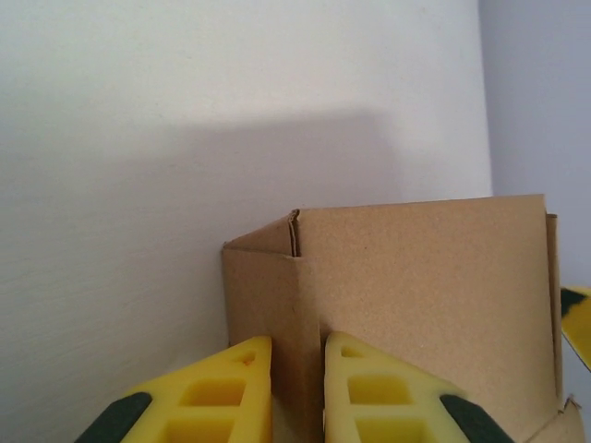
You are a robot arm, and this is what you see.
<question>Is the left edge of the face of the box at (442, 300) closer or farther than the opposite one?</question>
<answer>Closer.</answer>
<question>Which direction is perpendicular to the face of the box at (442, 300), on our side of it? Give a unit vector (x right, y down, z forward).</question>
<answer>x=0.61, y=-0.05, z=-0.79</answer>
